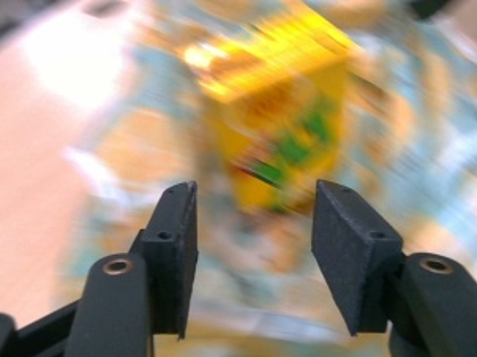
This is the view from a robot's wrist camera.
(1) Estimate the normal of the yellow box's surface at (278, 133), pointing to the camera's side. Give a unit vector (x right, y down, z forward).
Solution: [0.40, 0.63, -0.67]
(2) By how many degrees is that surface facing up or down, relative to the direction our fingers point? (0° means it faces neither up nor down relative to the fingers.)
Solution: Down by 27°.
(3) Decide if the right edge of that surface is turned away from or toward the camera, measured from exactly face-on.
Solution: Away.
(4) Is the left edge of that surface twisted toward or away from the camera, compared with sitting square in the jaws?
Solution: Toward.
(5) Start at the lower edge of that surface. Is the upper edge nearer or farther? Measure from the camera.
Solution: Nearer.
